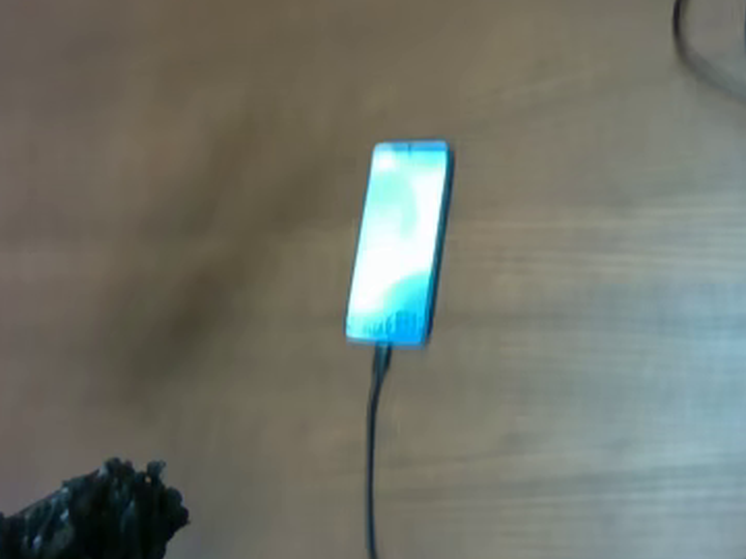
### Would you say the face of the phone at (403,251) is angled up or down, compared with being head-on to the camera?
up

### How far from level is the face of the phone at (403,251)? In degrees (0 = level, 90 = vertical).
1 degree

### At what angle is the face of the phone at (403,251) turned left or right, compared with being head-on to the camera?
33 degrees left

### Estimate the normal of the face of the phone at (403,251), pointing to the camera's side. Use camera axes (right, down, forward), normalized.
x=-0.56, y=-0.18, z=-0.81

